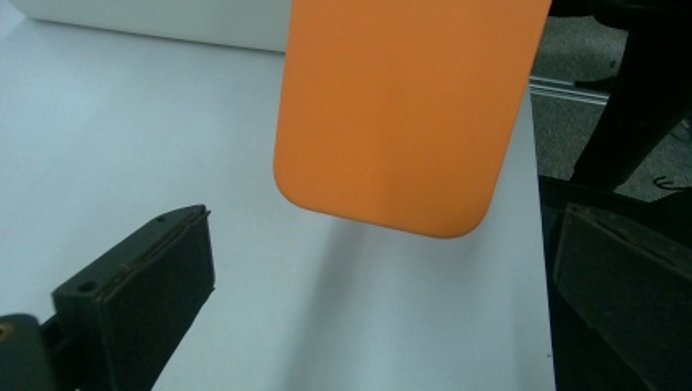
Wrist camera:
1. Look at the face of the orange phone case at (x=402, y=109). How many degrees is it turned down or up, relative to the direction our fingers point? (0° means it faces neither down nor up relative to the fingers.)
Up by 3 deg
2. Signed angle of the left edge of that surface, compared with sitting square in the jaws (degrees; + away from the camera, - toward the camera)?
10
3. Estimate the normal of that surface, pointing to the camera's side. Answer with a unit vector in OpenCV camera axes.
[-0.18, 0.26, -0.95]
